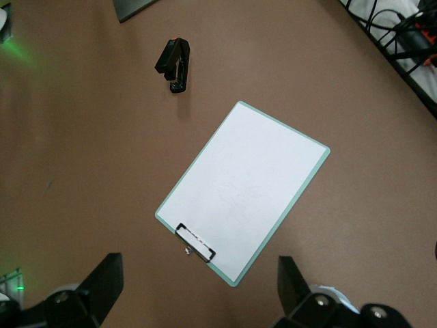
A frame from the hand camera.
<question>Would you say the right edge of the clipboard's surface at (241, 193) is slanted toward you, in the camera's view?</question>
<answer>yes</answer>
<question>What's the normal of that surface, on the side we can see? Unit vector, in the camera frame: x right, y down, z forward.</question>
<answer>[-0.31, -0.32, -0.90]</answer>
